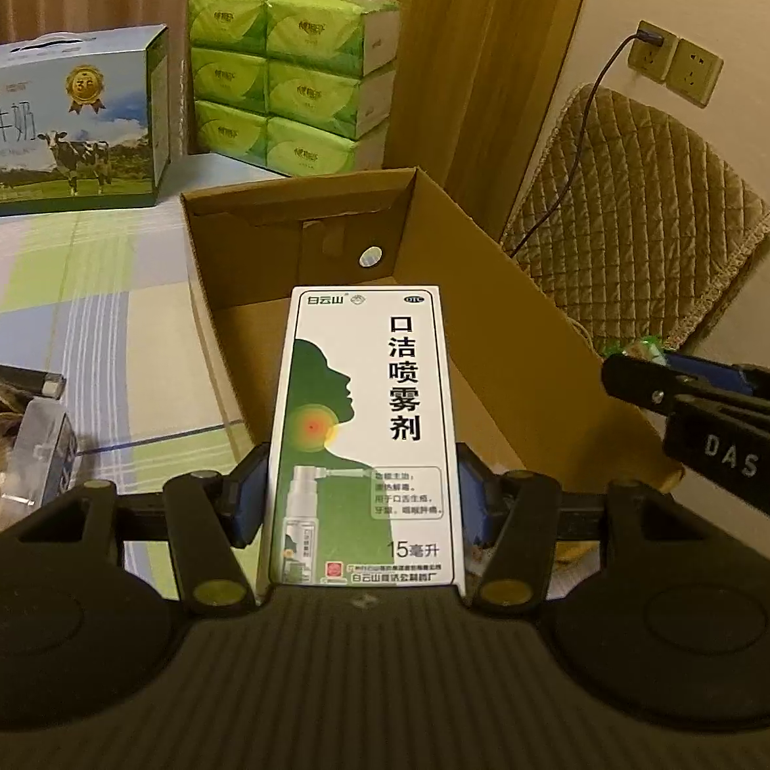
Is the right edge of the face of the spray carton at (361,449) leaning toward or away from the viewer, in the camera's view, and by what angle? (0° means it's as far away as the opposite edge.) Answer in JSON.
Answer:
{"direction": "toward", "degrees": 2}
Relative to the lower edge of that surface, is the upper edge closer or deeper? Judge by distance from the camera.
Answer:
deeper
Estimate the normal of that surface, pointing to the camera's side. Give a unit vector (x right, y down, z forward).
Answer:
(0.00, -0.56, -0.83)
